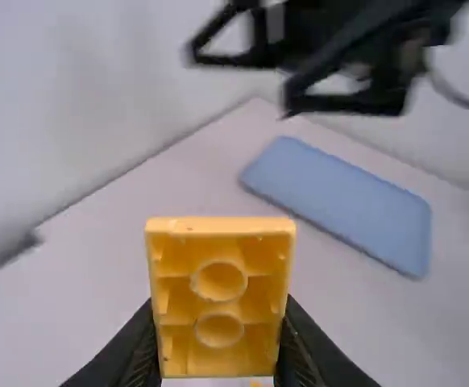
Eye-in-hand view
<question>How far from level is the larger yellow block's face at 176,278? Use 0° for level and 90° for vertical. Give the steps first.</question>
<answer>Normal (right, down, forward): x=0.06, y=0.35, z=-0.94
Up: x=0.23, y=-0.74, z=-0.63
Result: 70 degrees</answer>
